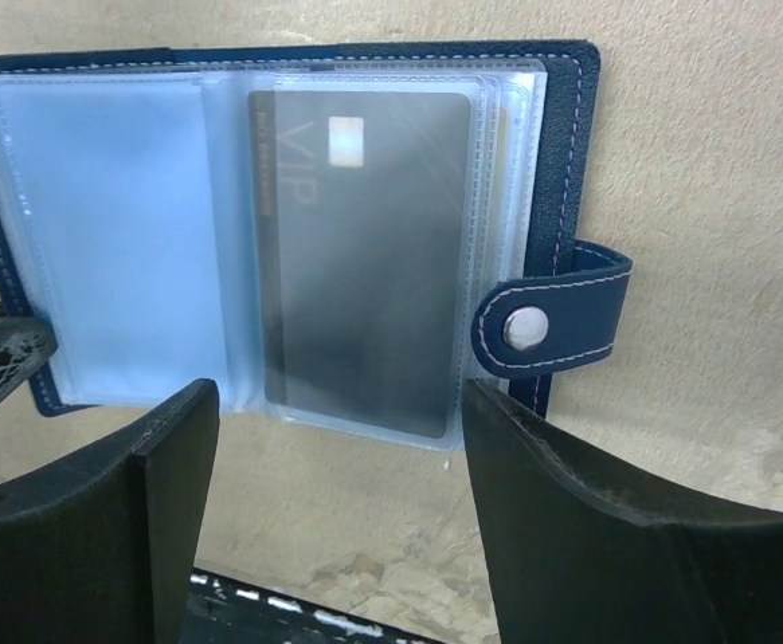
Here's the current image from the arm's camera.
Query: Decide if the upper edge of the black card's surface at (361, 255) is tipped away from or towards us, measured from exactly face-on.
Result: Towards
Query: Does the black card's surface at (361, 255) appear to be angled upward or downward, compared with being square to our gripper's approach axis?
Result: Up
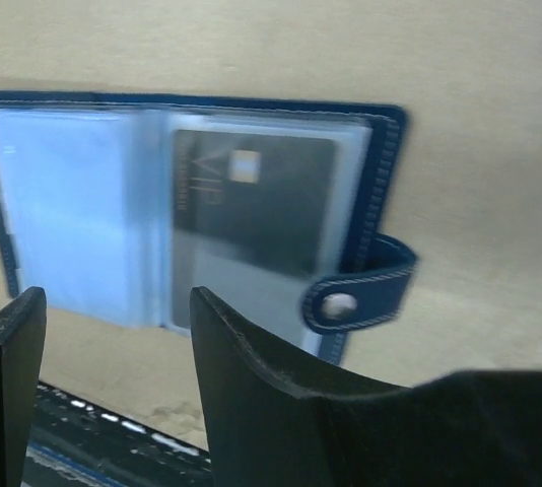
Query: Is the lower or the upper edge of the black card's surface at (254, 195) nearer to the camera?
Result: Upper
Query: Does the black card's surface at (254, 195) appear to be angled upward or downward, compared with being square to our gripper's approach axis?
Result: Up
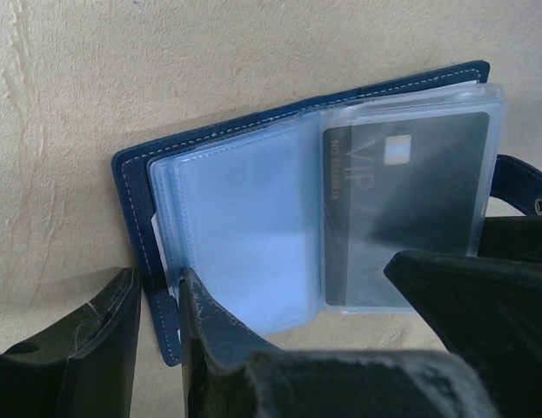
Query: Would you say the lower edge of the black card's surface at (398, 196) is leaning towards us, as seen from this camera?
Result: No
